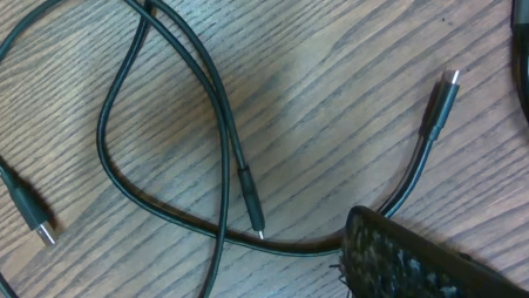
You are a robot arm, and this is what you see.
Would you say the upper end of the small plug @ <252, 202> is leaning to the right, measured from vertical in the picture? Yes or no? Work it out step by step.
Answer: Ends: upper <243, 167>; lower <262, 238>
Result: no
